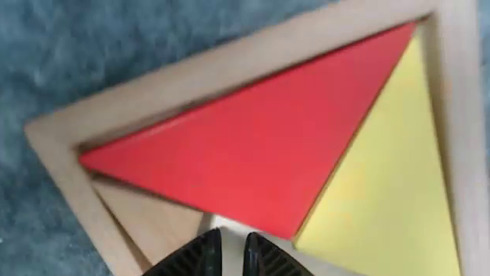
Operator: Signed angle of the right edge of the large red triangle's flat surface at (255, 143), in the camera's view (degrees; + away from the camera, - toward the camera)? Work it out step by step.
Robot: Normal (right, down, forward): [0.00, 0.26, -0.97]
Result: 2
